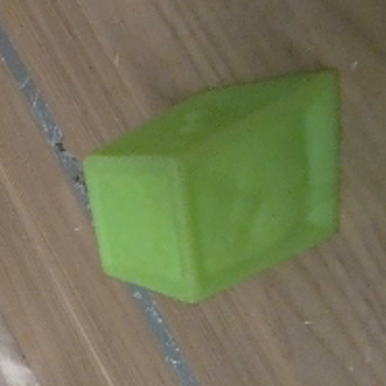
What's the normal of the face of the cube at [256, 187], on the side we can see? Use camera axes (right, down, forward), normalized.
x=0.66, y=0.09, z=-0.75
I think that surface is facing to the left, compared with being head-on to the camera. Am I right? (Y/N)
N
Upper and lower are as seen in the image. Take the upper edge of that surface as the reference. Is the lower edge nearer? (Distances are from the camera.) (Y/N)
N
